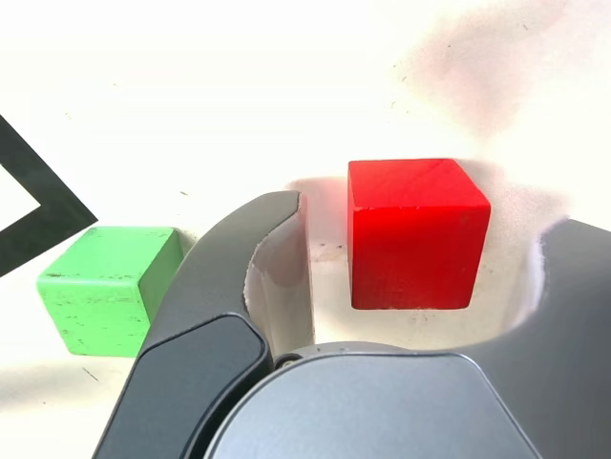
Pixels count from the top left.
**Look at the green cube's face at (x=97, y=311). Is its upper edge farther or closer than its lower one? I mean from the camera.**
closer

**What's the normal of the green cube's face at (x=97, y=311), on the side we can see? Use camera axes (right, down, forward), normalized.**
x=-0.06, y=0.49, z=-0.87

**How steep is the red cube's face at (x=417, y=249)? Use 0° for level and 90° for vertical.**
2°

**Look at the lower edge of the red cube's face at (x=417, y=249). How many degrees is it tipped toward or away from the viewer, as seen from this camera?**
33° away

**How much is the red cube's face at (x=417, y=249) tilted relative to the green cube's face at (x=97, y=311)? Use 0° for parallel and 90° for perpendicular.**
1°

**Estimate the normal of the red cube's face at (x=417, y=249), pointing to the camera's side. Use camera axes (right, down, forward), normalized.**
x=-0.04, y=0.48, z=-0.87

